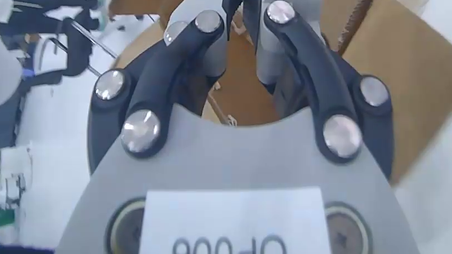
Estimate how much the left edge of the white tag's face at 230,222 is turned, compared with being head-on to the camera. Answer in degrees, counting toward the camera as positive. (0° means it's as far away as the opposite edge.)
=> 0
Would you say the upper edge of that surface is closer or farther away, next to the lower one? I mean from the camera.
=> Farther away.
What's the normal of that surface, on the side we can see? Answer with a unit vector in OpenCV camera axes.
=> (-0.02, -0.43, -0.90)
